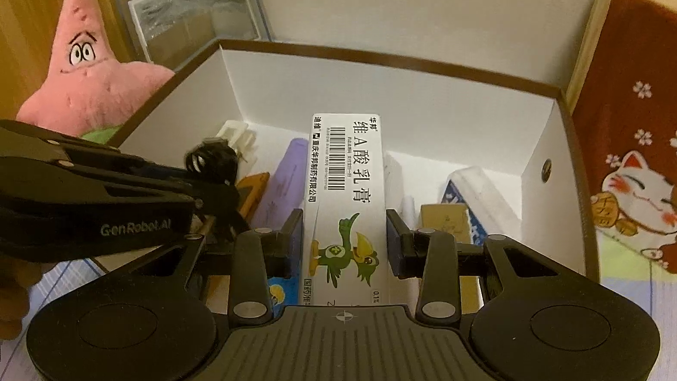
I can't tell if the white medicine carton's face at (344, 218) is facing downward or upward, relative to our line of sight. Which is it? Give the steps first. Normal (right, down, forward): (-0.01, -0.43, -0.90)
Result: upward
